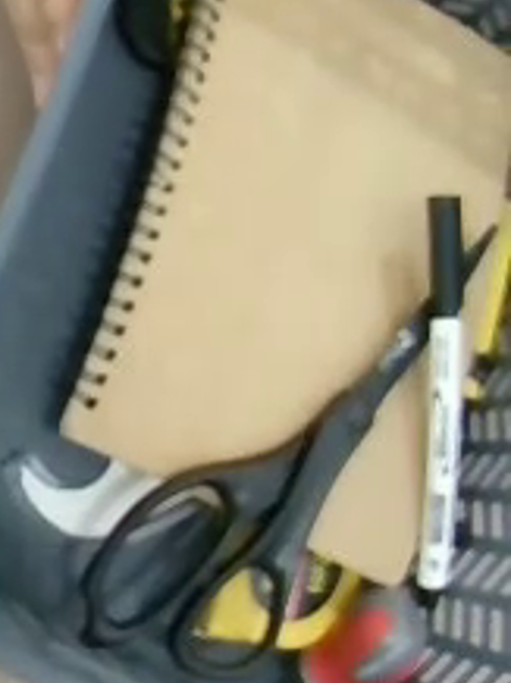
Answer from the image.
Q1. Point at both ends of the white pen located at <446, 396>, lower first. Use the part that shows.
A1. <430, 594> and <445, 198>

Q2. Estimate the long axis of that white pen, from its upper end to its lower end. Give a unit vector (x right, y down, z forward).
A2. [-0.01, 1.00, 0.04]

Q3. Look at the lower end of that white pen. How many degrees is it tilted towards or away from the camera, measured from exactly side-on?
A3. Away by 5°.

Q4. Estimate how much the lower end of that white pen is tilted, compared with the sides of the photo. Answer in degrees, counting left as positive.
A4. 2

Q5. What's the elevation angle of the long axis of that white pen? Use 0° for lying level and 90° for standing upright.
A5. 8°.

